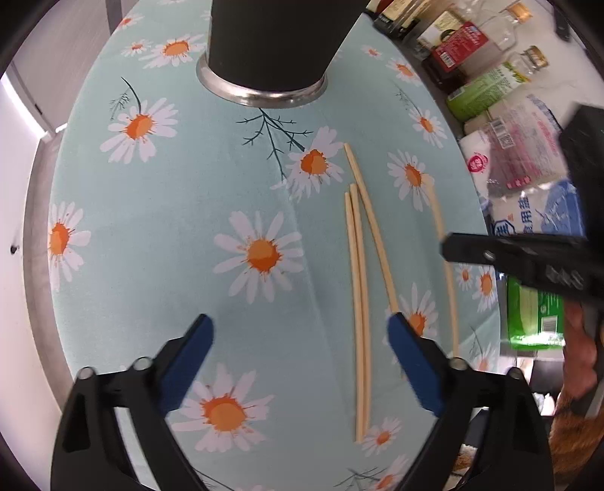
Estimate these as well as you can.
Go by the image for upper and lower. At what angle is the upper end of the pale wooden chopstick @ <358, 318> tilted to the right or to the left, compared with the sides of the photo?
3 deg left.

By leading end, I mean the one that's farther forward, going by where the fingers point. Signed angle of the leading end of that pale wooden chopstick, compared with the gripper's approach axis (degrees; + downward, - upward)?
-67

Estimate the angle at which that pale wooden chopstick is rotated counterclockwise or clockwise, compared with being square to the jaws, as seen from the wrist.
5 deg CCW.

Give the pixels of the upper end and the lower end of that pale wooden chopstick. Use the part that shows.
<346, 192> and <359, 441>

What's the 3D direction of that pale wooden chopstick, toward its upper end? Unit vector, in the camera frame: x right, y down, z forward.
x=-0.07, y=-0.98, z=0.16

